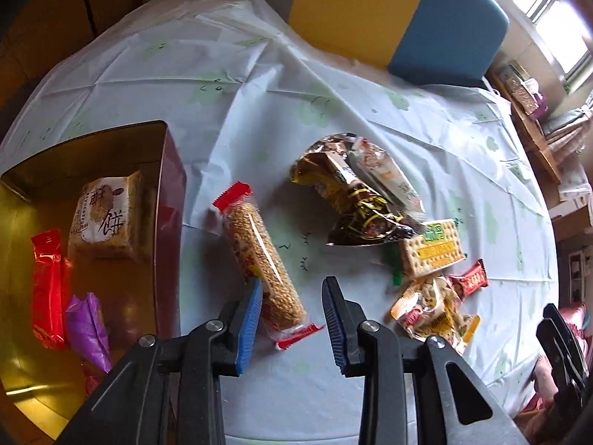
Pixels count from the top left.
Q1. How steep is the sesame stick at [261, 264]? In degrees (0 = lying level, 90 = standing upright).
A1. 4 degrees

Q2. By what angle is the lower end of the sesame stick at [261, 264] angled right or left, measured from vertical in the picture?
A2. right by 25 degrees

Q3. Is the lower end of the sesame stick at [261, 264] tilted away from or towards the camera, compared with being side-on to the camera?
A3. towards

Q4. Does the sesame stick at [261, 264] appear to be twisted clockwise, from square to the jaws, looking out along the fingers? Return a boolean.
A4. false

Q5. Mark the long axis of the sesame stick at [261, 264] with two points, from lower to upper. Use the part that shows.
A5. [300, 341] and [227, 186]

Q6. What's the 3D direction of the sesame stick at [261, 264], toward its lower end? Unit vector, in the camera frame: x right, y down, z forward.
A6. (0.45, 0.86, -0.25)

